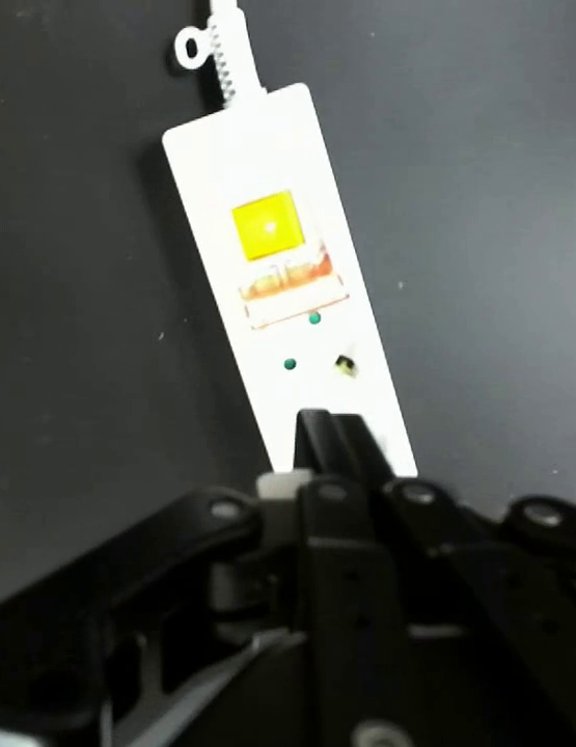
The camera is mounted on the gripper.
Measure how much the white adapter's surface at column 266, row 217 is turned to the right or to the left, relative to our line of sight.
5° right.
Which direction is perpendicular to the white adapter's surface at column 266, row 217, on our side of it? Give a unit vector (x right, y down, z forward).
x=0.11, y=0.26, z=-0.96
